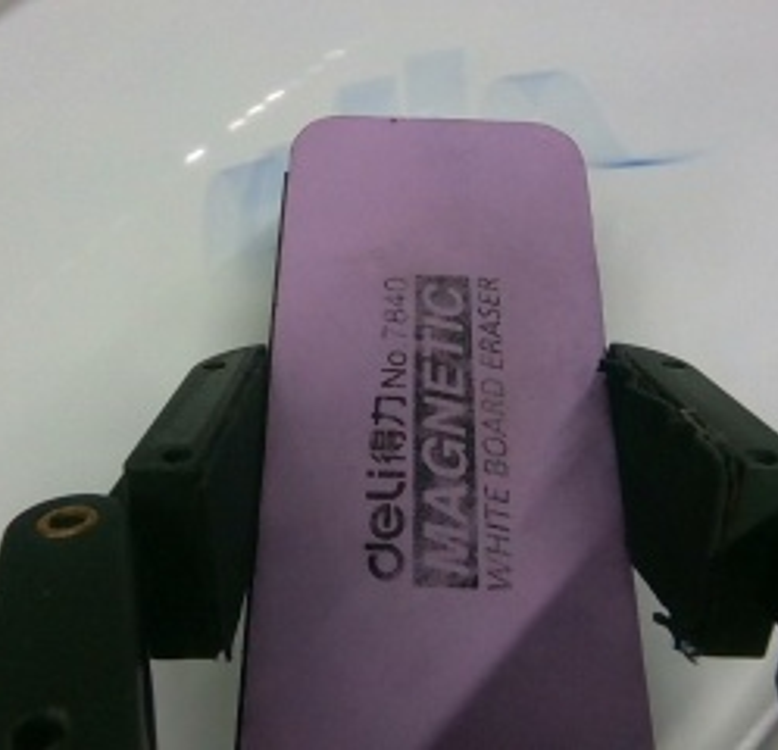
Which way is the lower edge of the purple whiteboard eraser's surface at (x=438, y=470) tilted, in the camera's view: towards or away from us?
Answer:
towards
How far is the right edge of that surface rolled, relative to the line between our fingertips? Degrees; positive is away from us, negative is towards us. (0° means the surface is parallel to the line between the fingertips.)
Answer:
1
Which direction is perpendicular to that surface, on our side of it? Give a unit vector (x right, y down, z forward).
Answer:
(0.04, -0.38, -0.92)
